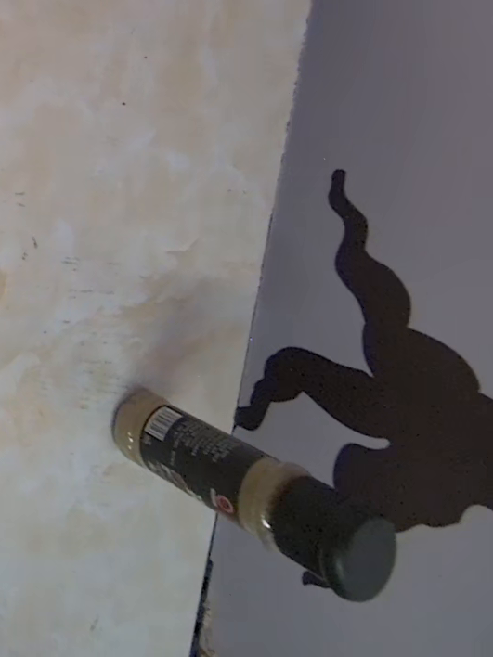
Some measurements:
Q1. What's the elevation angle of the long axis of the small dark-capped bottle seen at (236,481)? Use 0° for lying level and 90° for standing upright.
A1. 89°

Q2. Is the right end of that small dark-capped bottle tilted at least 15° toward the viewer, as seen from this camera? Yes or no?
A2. yes

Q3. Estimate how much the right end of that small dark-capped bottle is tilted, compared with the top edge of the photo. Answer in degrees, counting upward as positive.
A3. -31

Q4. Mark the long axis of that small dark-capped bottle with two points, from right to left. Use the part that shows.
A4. (390,574) and (117,409)

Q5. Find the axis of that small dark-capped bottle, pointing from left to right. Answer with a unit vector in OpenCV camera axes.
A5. [0.82, 0.28, -0.50]

